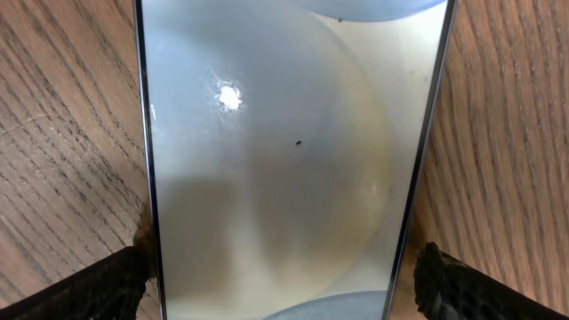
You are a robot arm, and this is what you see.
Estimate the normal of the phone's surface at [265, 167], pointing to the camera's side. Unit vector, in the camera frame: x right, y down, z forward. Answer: (-0.01, 0.28, -0.96)
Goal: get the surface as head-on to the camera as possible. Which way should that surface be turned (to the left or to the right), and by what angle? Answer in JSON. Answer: {"turn": "right", "degrees": 4}
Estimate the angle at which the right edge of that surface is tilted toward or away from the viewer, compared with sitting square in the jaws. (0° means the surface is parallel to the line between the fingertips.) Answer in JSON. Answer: {"direction": "none", "degrees": 0}
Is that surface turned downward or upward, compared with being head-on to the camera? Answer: Down
